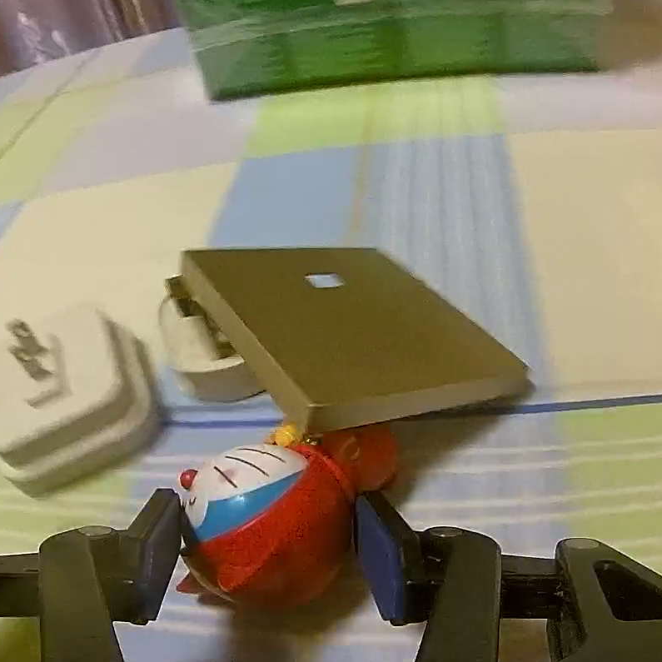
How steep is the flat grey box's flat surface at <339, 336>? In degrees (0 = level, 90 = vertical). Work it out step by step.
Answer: Normal (right, down, forward): x=0.23, y=-0.86, z=-0.45
Up: x=-0.17, y=-0.67, z=-0.72
Result: 30°
